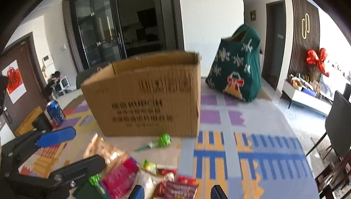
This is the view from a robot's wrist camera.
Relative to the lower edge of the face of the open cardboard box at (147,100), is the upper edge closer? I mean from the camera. yes
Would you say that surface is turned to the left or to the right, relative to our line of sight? to the left
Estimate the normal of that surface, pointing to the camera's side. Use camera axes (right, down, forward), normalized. [-0.14, 0.50, -0.85]
